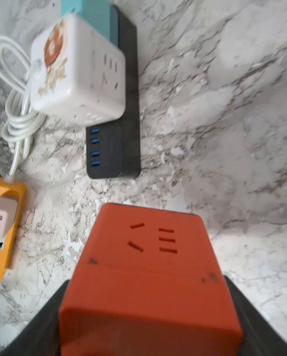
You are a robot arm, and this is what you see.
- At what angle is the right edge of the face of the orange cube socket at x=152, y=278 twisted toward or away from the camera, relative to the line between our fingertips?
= 6 degrees away
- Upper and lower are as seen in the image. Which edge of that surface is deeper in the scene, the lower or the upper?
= upper
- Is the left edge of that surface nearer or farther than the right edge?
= nearer
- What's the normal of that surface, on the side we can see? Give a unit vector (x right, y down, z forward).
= (0.13, -0.89, -0.45)
